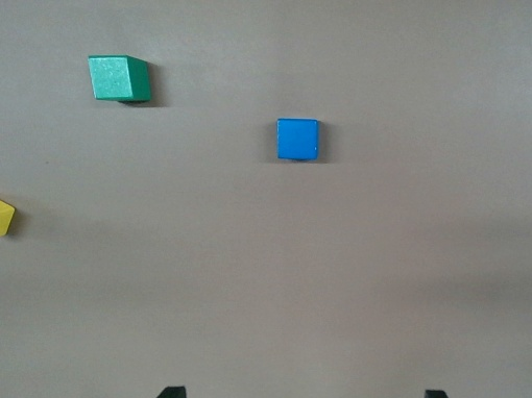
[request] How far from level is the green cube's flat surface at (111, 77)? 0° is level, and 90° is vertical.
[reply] 1°
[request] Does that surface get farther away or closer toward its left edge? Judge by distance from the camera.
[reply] farther away
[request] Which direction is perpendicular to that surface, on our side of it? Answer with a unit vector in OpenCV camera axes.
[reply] x=-0.18, y=0.20, z=-0.96
